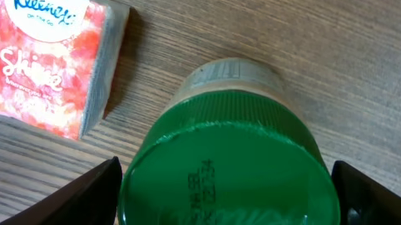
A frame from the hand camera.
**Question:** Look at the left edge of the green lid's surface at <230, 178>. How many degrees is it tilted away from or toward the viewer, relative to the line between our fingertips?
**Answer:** 1 degree away from the viewer

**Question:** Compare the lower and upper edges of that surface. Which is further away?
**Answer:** The lower edge

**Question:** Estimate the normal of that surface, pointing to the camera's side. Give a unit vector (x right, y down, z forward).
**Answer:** x=-0.11, y=0.37, z=-0.92

